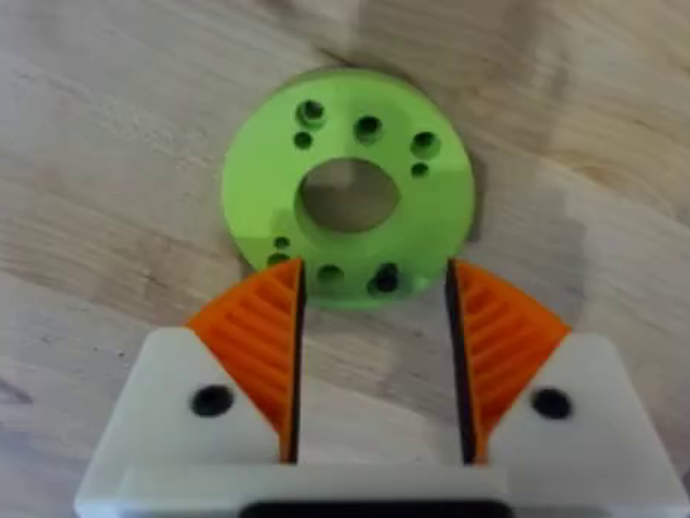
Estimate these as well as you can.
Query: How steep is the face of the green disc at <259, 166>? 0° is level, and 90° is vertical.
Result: 1°
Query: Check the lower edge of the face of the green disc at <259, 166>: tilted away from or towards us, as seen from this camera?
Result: Away from us
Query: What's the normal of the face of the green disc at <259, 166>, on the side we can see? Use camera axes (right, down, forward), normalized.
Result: x=-0.04, y=0.49, z=-0.87
